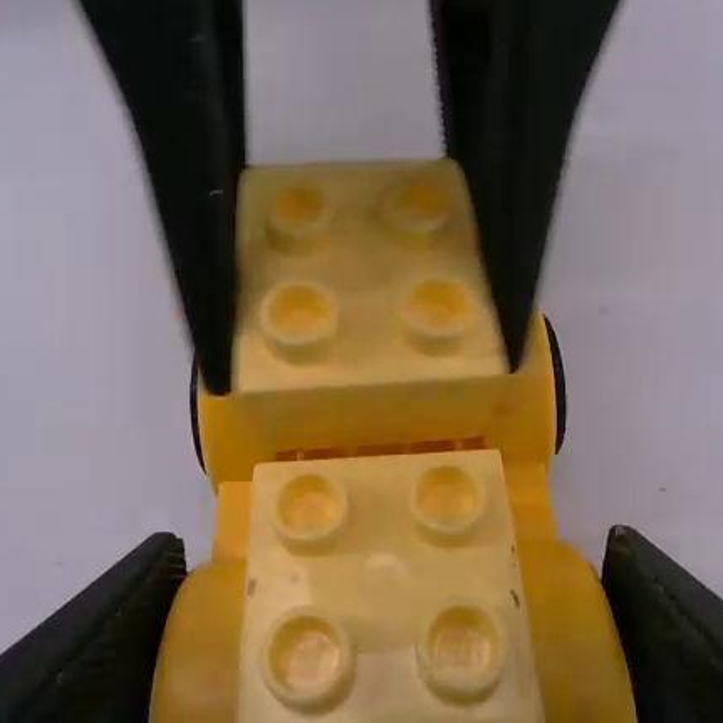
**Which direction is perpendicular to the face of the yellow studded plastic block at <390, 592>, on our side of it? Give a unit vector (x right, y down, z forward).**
x=-0.06, y=-0.48, z=-0.87

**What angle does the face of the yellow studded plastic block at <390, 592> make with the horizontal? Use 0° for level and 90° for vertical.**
5°

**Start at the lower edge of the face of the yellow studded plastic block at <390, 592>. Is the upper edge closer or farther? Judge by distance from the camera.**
farther

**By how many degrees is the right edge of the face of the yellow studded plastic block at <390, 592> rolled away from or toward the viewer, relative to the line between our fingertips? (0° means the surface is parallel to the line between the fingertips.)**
toward the viewer by 1°

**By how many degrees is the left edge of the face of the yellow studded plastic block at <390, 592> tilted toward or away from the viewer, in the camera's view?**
away from the viewer by 1°

